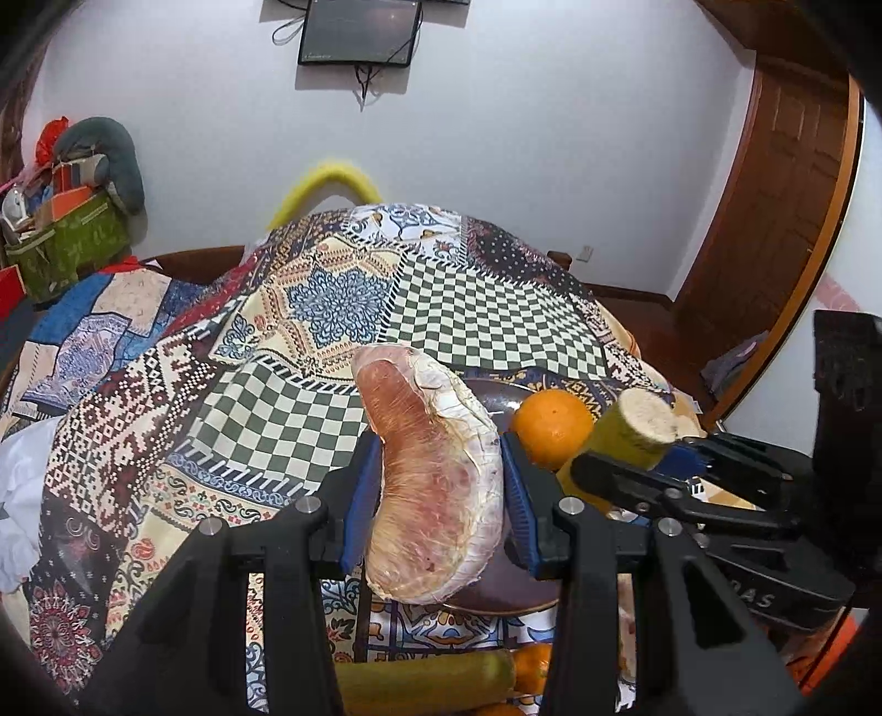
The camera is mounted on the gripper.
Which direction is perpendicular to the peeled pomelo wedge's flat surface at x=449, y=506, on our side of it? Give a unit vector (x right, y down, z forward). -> (-0.31, -0.44, -0.84)
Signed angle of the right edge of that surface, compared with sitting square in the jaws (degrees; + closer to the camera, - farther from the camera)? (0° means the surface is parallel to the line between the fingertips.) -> 19
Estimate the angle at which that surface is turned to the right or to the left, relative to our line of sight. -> Left by 17°.
